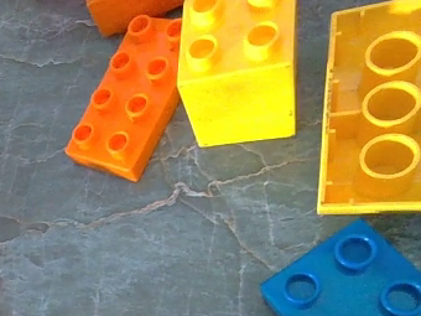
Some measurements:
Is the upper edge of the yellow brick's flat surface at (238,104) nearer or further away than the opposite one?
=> Nearer
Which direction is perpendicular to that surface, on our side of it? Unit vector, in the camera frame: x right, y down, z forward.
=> (-0.02, 0.87, -0.49)
